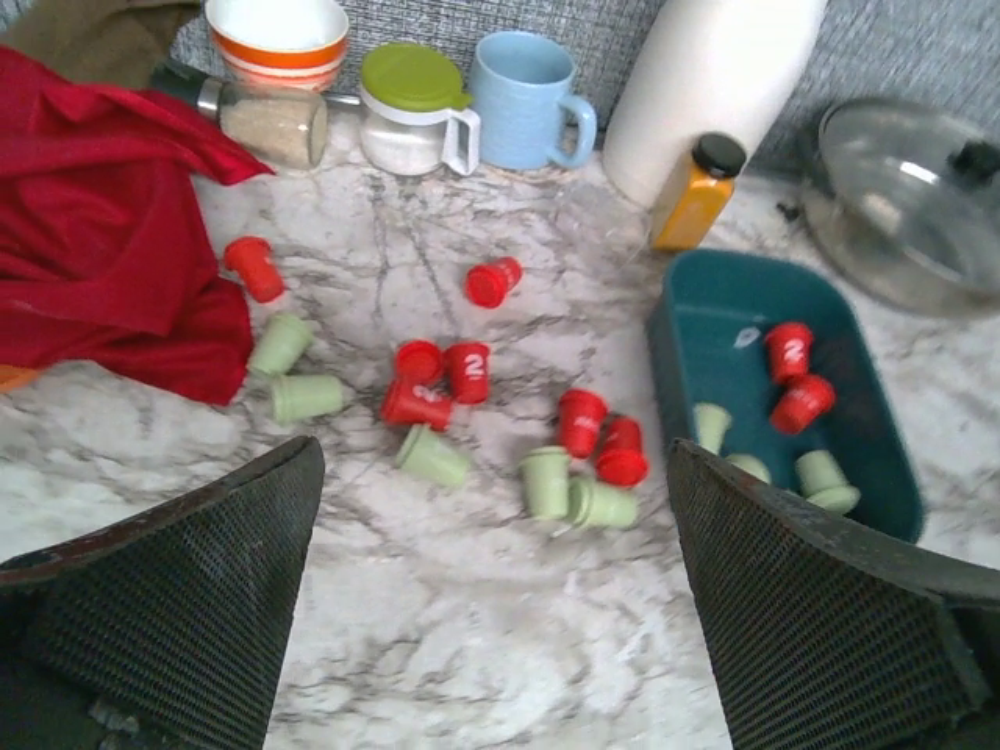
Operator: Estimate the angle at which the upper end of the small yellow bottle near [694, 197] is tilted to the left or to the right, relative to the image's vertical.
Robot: right by 31 degrees
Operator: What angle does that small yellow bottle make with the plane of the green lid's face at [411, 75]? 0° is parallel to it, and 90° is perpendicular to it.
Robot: 82 degrees
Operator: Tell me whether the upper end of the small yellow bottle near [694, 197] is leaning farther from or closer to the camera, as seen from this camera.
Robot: closer
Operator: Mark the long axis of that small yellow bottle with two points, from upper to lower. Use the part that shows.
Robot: [729, 138] and [661, 253]
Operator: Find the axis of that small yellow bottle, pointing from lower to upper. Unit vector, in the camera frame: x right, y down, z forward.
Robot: x=0.23, y=-0.58, z=-0.78
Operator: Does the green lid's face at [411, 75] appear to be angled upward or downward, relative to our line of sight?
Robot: up
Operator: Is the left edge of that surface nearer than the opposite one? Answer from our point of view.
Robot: yes
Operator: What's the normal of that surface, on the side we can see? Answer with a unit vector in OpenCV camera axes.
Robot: x=0.19, y=-0.48, z=-0.86
